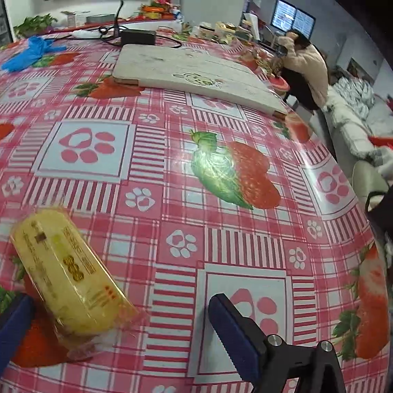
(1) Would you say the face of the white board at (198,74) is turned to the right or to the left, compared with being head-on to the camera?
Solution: right
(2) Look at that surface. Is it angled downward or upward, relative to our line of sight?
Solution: up
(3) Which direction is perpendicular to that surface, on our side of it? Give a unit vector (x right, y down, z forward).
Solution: x=0.30, y=-0.56, z=-0.77
